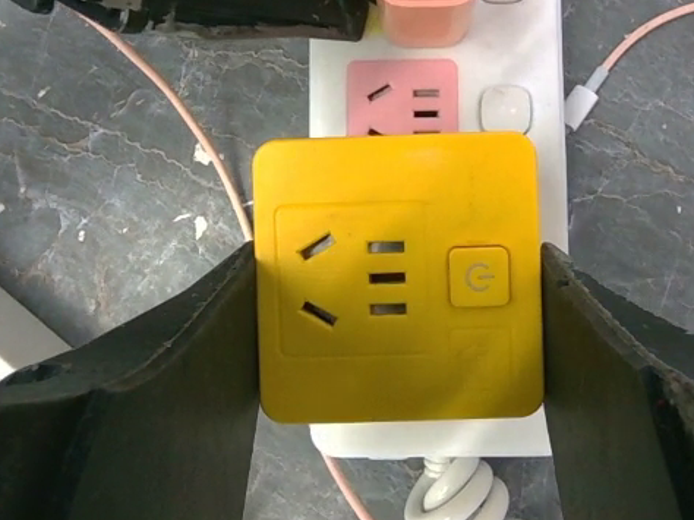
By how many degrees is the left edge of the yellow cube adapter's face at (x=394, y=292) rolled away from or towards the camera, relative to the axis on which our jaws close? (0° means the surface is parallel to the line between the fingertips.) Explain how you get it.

Normal (right, down, forward): x=-0.09, y=0.10, z=-0.99
Line between the fingertips: x=1.00, y=0.01, z=-0.10
Result: 1° towards.

